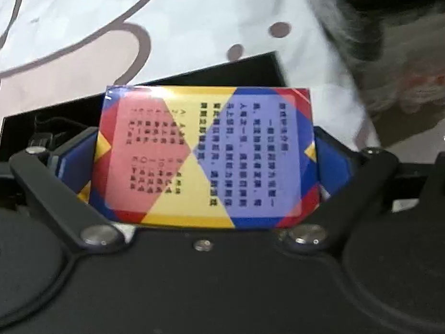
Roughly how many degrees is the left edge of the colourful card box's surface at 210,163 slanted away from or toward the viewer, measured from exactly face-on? 2° away.
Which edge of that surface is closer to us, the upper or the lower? Lower.
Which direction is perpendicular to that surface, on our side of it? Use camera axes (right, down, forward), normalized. [0.00, -0.24, -0.97]
